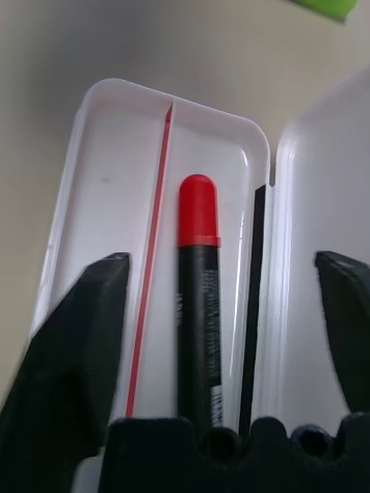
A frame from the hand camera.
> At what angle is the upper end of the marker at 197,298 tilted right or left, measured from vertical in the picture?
1 deg left
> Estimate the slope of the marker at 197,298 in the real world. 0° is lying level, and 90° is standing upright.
2 deg
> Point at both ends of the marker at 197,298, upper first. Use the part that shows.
195,174 and 199,432
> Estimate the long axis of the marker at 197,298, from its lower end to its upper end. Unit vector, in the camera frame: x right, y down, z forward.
[-0.01, -0.97, 0.24]
